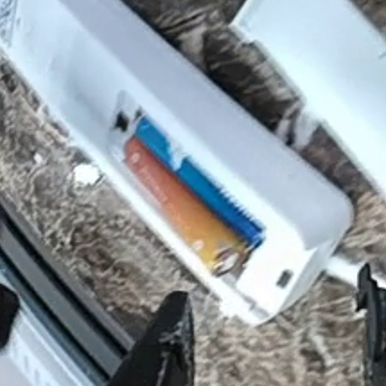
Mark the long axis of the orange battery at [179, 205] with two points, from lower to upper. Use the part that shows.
[235, 267] and [126, 142]
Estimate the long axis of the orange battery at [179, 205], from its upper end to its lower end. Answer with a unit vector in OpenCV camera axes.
(0.60, 0.68, -0.43)
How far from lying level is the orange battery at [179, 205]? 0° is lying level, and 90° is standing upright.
4 deg
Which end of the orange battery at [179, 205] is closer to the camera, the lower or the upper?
Lower
